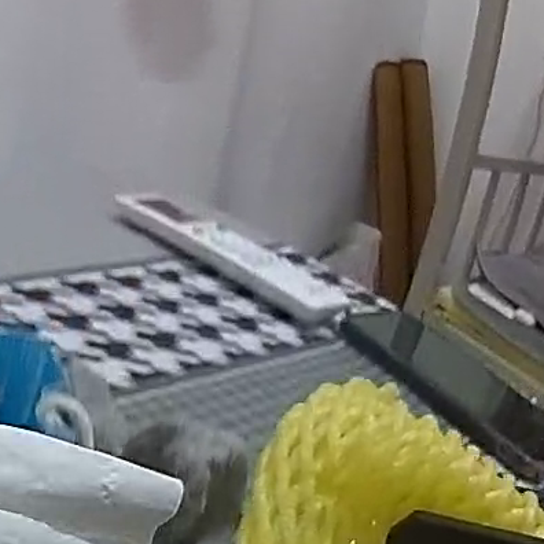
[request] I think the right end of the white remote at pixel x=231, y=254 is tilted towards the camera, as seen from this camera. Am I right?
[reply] yep
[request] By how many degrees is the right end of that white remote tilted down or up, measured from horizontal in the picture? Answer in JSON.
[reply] {"direction": "down", "degrees": 29}
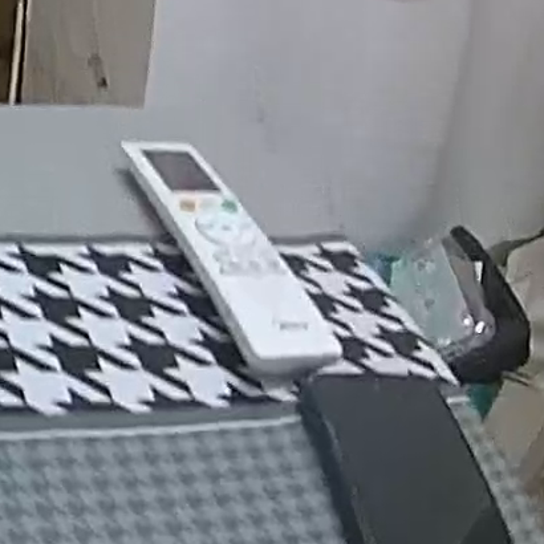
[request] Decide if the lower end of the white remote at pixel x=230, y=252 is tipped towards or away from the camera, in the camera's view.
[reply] towards
